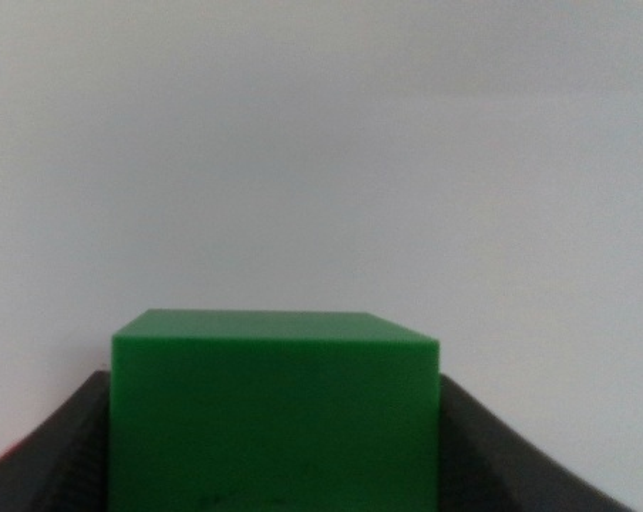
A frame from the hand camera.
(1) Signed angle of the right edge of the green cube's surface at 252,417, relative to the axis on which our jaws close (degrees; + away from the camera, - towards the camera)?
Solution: 0
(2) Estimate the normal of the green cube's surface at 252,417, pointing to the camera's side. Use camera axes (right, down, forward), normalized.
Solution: (0.13, -0.15, -0.98)
